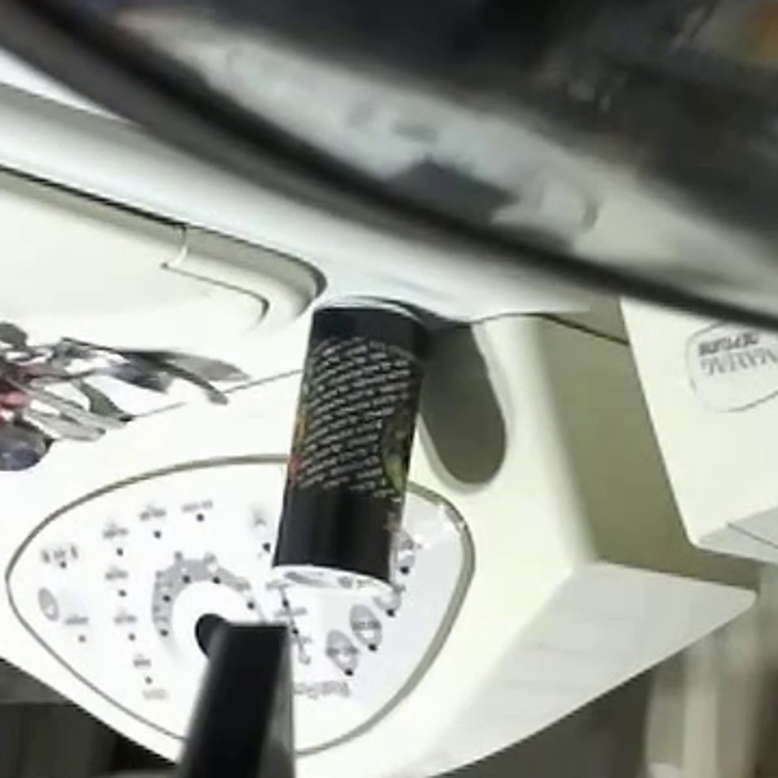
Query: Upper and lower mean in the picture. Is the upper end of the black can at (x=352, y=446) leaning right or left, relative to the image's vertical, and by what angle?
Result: Right by 5 deg
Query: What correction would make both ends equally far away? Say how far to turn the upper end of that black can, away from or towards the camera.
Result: Turn it towards the camera by 19 deg
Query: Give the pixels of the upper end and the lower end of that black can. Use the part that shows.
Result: (x=366, y=303) and (x=339, y=590)
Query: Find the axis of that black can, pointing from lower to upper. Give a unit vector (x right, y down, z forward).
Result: x=0.08, y=-0.93, z=0.36
